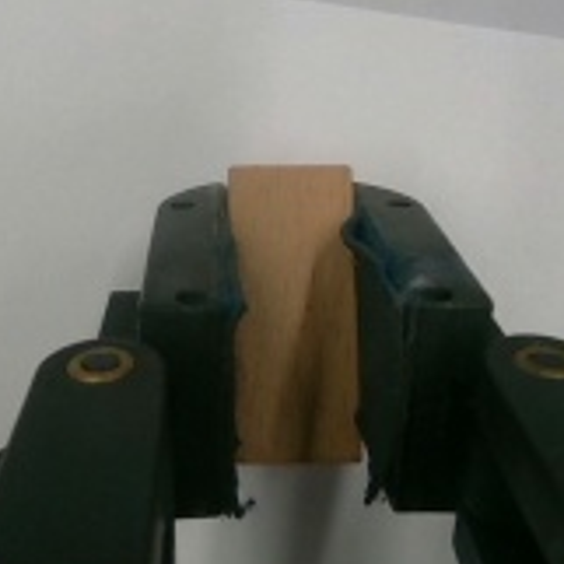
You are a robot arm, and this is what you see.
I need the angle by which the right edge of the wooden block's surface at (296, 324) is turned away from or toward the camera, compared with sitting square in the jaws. away by 1 degree
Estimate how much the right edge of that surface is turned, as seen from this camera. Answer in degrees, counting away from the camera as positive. 4
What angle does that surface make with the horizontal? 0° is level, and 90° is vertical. 6 degrees
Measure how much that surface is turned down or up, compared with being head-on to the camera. up by 1 degree
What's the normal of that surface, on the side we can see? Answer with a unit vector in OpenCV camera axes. [0.06, -0.07, -1.00]
